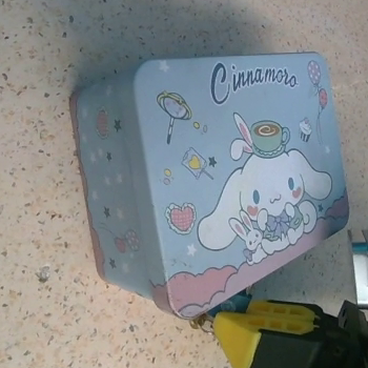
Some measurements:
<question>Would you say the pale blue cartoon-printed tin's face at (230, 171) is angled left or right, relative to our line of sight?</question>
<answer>Right</answer>
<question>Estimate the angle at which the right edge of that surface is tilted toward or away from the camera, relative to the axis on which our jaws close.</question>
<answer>Away from the camera by 40 deg</answer>
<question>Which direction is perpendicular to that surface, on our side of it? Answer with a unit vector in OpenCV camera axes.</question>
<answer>[0.64, 0.02, -0.76]</answer>
